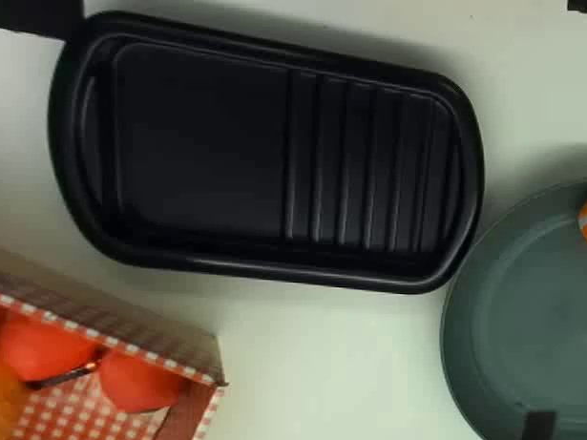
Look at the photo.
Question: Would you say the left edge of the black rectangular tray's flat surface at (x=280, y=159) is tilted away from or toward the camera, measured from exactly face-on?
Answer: away

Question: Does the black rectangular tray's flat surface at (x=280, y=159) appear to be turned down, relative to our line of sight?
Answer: yes

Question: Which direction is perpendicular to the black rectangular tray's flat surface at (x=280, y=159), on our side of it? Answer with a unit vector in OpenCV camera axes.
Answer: [-0.15, 0.23, -0.96]

